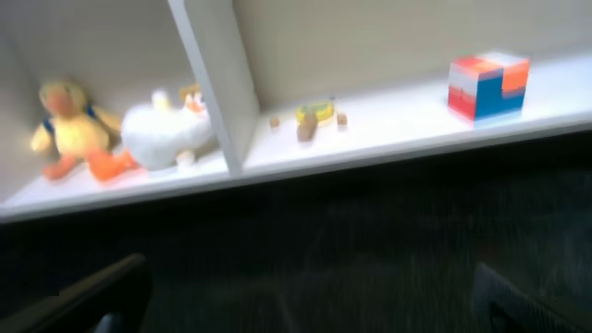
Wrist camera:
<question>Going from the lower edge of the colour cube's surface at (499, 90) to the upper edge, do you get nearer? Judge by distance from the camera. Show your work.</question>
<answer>Normal (right, down, forward): [0.08, 0.51, -0.85]
Result: Yes.</answer>
